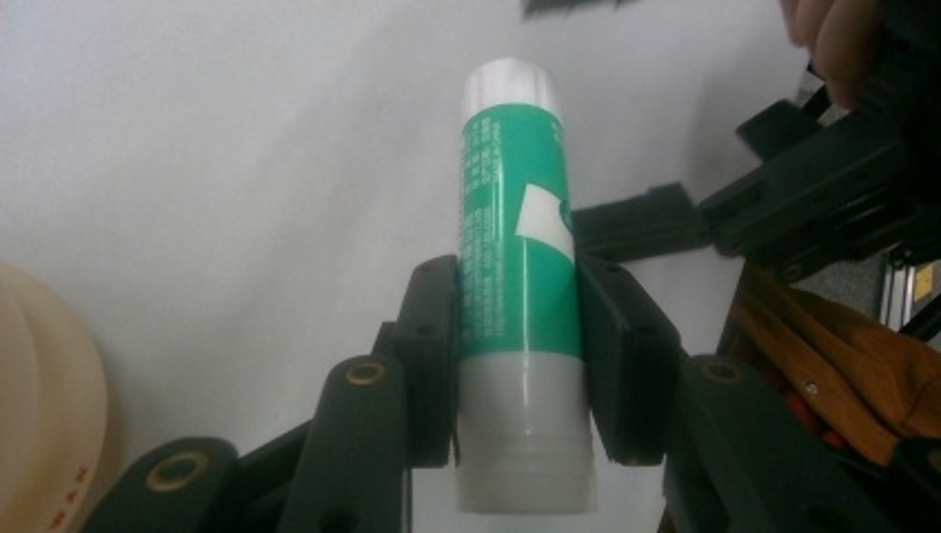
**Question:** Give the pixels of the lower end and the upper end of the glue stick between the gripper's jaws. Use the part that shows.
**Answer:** [524, 513] and [514, 59]

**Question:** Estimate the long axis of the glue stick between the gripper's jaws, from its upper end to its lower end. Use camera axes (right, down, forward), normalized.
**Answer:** (-0.02, 0.91, -0.42)

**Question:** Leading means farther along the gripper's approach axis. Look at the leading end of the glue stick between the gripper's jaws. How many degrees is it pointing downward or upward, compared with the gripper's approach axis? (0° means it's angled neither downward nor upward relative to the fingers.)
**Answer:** Upward by 48°.

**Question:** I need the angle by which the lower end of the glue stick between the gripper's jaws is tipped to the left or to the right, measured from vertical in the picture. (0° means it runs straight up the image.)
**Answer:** To the right by 1°.

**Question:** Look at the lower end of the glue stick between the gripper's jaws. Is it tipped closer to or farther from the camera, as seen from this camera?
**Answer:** Closer to the camera.

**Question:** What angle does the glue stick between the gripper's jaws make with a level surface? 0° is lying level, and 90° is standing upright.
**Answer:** 4°.

